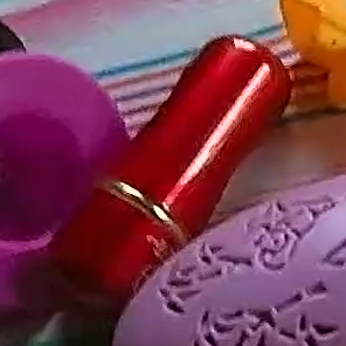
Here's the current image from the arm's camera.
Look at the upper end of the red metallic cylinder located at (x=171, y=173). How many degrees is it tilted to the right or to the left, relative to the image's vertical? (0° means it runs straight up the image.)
right by 38 degrees

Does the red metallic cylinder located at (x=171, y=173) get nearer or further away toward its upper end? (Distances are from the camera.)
further away

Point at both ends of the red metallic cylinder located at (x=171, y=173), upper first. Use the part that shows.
(x=270, y=50) and (x=76, y=298)

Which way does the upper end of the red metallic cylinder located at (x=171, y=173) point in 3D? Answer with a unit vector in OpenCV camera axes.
[0.57, -0.74, 0.35]

